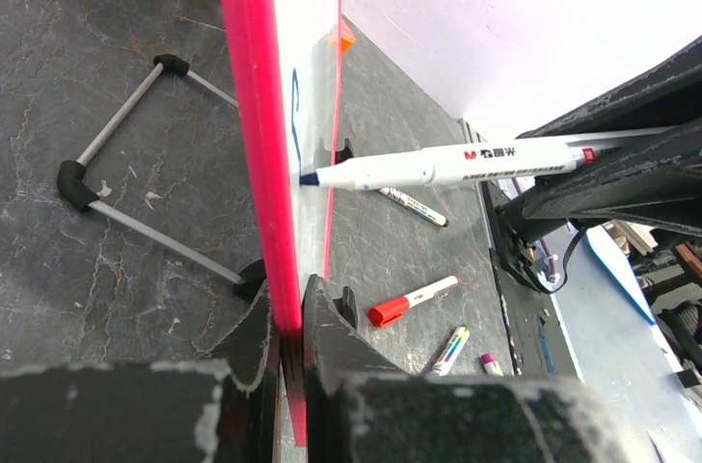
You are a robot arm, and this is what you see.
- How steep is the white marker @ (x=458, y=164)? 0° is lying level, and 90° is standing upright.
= 35 degrees
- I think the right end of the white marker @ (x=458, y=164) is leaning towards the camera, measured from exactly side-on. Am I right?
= no
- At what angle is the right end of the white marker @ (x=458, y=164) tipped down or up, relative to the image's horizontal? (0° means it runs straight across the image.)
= 6 degrees up
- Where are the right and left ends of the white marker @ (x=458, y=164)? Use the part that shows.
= (x=668, y=140) and (x=300, y=181)
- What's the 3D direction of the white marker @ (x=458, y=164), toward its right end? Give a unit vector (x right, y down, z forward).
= (0.96, -0.13, 0.25)
